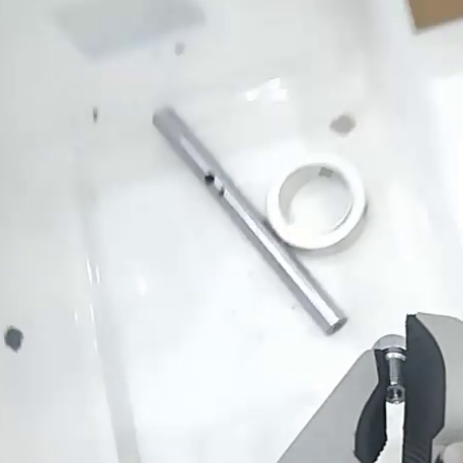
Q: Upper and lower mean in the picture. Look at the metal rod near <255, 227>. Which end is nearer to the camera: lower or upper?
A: the lower end
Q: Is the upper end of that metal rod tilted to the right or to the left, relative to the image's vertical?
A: to the left
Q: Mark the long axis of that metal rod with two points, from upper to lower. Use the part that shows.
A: <160, 108> and <337, 329>
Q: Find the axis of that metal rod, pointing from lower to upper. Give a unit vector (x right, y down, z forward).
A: x=-0.53, y=-0.71, z=0.46
